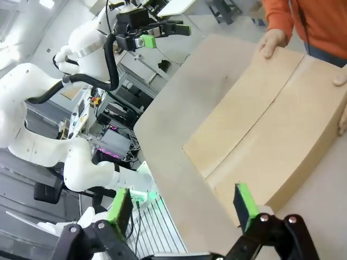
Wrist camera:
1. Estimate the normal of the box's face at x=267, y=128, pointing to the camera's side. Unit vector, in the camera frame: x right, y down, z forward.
x=-0.70, y=-0.42, z=-0.58
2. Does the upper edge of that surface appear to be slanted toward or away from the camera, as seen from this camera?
Away from the camera.
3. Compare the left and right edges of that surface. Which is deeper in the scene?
The left edge.
